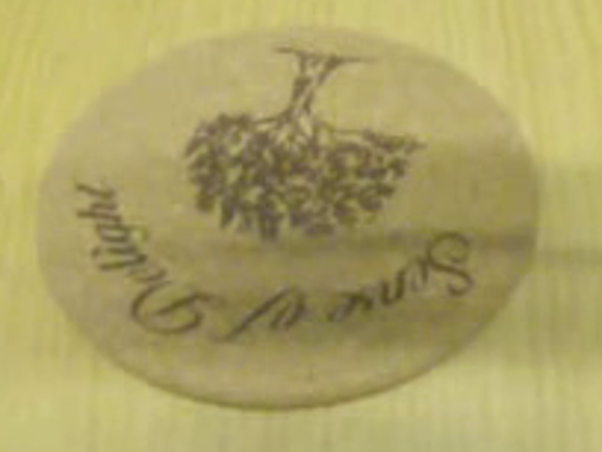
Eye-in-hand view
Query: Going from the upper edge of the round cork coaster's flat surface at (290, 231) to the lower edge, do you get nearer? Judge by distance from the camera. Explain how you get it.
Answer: Normal (right, down, forward): [-0.04, -0.53, -0.84]
Result: Yes.
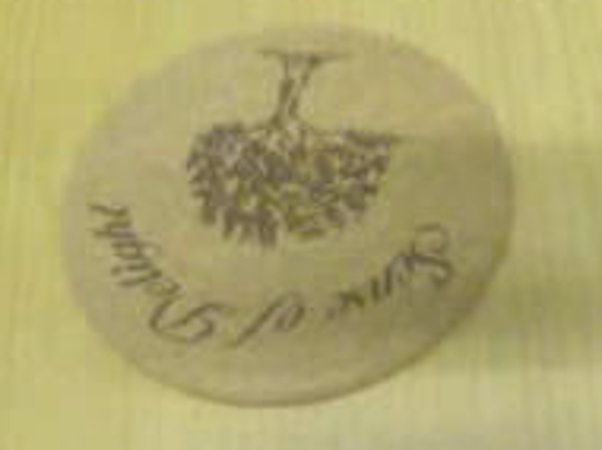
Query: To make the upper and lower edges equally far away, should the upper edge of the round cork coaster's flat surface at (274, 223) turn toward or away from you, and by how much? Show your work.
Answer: Normal (right, down, forward): [-0.16, -0.46, -0.87]
Result: Turn it 28° toward me.
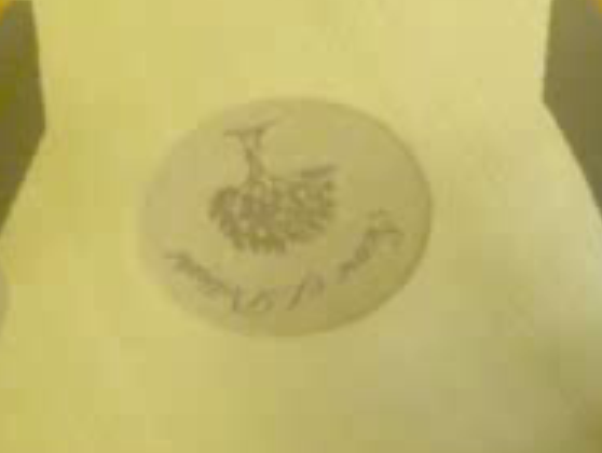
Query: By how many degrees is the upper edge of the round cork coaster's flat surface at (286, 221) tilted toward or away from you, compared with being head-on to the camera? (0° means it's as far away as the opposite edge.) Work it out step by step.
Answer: Normal (right, down, forward): [-0.44, -0.09, -0.89]
Result: 6° away.
